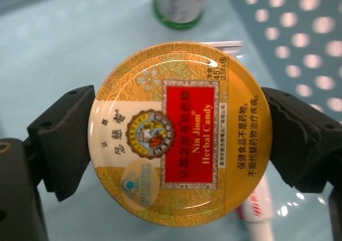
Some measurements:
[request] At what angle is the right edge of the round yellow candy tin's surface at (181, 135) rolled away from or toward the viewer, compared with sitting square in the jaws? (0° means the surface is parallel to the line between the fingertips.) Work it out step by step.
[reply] Normal (right, down, forward): [0.07, -0.01, -1.00]
Line between the fingertips: [1.00, 0.00, 0.04]
Result: away by 2°
